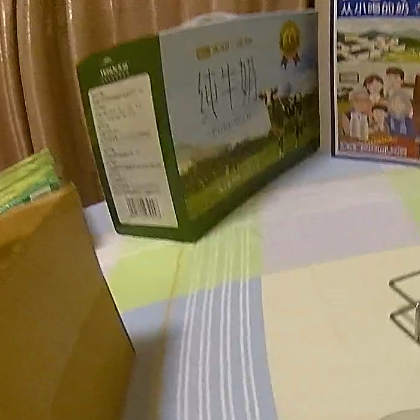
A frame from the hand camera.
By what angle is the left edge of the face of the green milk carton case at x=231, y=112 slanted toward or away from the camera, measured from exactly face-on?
52 degrees toward
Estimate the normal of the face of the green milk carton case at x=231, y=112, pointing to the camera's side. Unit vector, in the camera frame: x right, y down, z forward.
(0.77, 0.08, -0.64)
